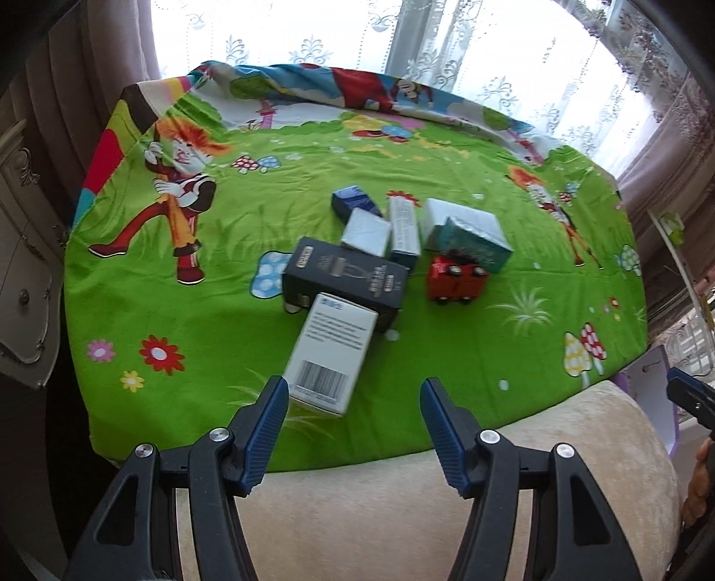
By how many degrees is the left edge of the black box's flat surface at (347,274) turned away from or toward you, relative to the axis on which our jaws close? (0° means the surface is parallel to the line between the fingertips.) toward by 9 deg
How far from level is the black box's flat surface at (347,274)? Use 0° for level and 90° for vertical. 1 deg
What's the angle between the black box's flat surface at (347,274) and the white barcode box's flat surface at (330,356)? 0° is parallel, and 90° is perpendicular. 4 deg
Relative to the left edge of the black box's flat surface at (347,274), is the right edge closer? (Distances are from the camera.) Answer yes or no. no
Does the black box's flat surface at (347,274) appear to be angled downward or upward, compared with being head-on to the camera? up
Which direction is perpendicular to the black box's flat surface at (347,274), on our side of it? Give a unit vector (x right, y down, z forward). (0.18, -0.53, -0.83)
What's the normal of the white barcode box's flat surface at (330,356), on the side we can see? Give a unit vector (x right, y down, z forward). (0.14, -0.49, -0.86)
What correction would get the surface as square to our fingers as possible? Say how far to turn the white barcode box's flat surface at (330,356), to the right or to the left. turn it left by 9 deg
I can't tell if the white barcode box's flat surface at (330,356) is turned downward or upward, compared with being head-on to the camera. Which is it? up
